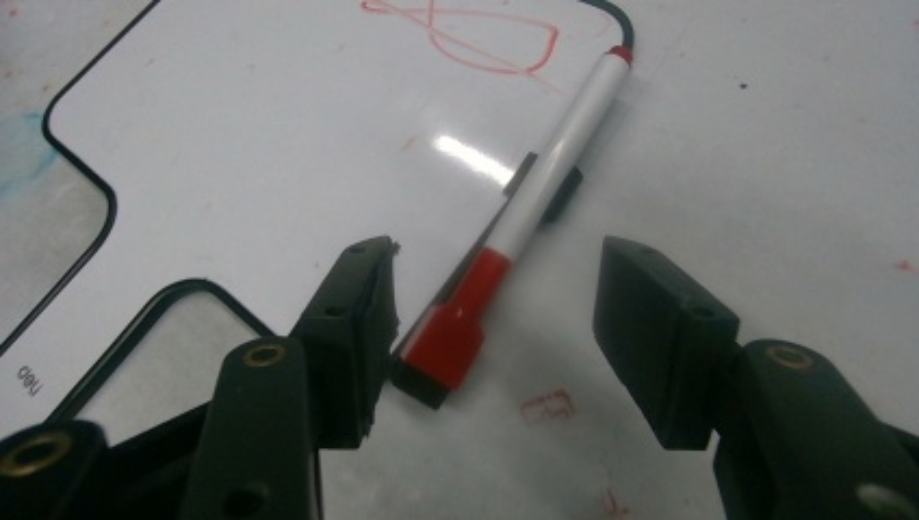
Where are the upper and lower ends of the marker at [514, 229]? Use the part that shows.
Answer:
[626, 47] and [411, 395]
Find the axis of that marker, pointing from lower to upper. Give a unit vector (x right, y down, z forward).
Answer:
(0.53, -0.83, 0.21)
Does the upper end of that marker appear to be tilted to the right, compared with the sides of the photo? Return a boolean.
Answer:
True
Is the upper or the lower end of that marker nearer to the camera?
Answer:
Lower.
